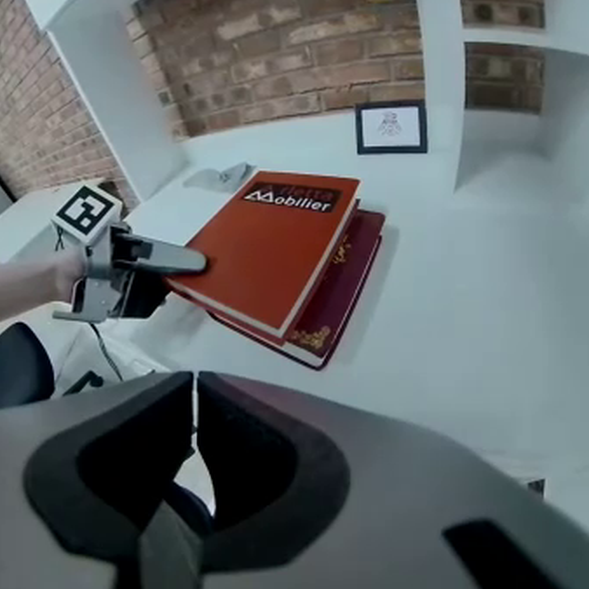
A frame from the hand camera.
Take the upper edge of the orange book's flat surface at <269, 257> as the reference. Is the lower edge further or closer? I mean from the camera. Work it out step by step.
Normal (right, down, forward): x=-0.15, y=-0.54, z=-0.83
Result: closer
